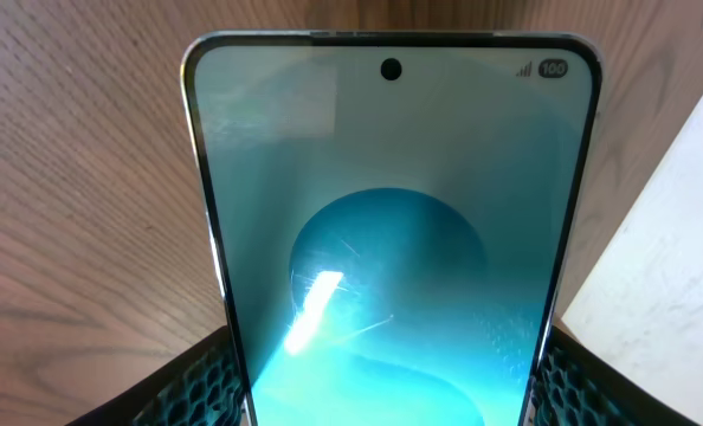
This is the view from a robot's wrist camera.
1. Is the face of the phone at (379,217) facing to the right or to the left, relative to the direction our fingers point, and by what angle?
1° left
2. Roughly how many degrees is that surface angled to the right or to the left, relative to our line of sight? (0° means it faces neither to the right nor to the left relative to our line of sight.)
2° left
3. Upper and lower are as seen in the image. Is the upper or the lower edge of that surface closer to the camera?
upper
